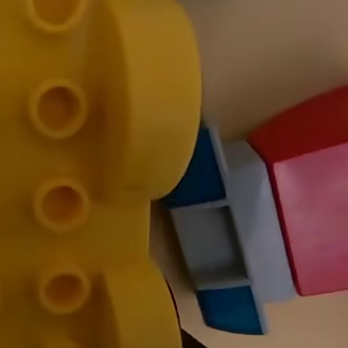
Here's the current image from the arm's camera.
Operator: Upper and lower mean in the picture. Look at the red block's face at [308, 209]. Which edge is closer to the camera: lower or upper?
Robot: Upper.
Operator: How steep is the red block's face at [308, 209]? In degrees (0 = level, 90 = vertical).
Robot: 17°.
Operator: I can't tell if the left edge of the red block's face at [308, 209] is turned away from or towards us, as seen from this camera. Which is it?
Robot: Towards.
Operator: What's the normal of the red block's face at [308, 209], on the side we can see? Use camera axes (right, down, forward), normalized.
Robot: (0.18, 0.30, -0.94)
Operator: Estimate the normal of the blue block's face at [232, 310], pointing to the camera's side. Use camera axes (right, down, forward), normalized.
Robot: (-0.23, 0.47, -0.85)
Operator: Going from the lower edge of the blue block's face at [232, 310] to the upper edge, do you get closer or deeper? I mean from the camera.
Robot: Closer.
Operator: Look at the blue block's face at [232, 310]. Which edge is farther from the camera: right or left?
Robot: Left.
